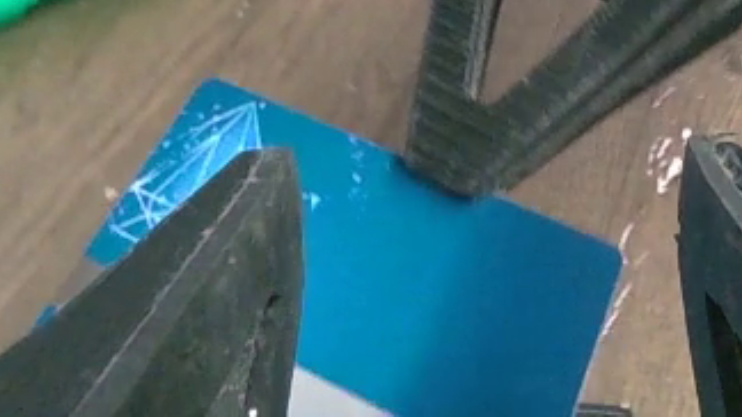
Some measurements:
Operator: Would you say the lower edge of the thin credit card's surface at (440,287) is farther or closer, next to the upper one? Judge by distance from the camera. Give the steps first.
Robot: Normal (right, down, forward): x=-0.15, y=-0.34, z=-0.93
Result: Closer.
